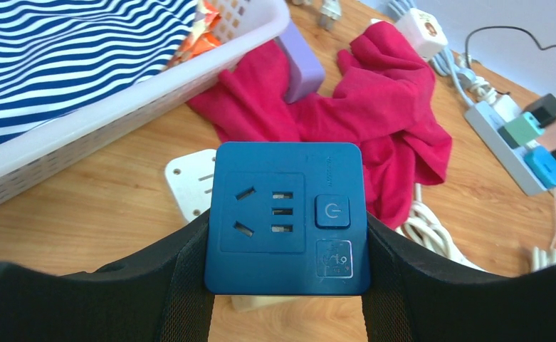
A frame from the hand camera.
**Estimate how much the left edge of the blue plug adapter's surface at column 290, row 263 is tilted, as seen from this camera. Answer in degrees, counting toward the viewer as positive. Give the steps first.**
Normal (right, down, forward): x=-0.04, y=-0.39, z=-0.92
Result: 0

